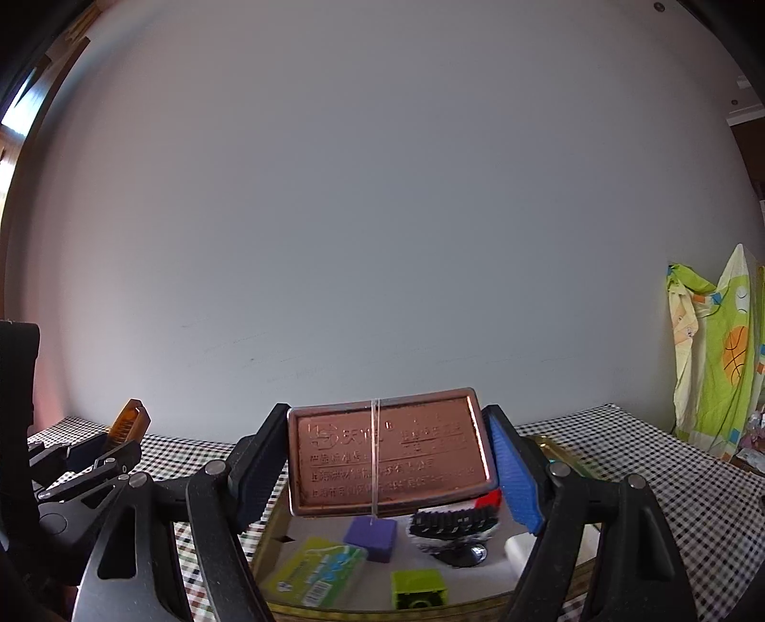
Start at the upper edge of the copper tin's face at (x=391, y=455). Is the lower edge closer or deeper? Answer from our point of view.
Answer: Closer
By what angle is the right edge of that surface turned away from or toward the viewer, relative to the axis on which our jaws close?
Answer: 1 deg toward
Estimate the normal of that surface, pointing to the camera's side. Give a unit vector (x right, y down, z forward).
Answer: (-0.02, -0.68, -0.73)
